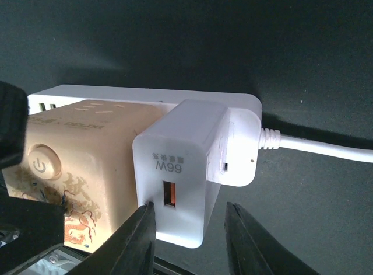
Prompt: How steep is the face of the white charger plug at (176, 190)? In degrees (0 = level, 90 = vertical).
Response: 5°.

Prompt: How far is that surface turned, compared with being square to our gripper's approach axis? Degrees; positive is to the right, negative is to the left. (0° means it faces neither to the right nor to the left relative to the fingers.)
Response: -19

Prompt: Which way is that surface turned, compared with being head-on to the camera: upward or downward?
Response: Down.

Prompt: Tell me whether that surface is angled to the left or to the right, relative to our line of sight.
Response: Left.

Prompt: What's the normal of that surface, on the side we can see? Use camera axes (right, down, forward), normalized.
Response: [-0.33, 0.33, -0.88]

